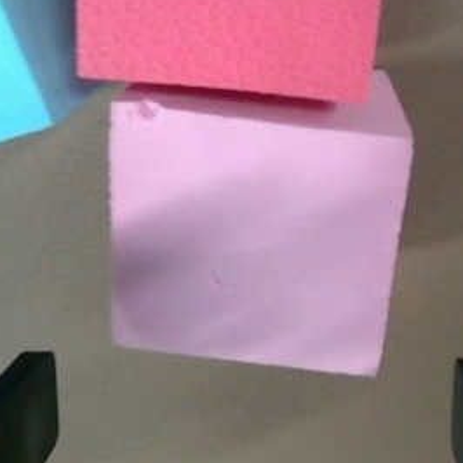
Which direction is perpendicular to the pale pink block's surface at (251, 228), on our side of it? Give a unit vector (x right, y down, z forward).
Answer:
(-0.13, 0.45, -0.88)
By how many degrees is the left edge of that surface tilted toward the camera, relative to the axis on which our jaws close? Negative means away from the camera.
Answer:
-3
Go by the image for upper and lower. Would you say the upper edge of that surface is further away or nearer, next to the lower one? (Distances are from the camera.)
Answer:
Nearer.
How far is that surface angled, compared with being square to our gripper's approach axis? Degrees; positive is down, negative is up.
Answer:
14
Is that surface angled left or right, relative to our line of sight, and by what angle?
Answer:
7° left.
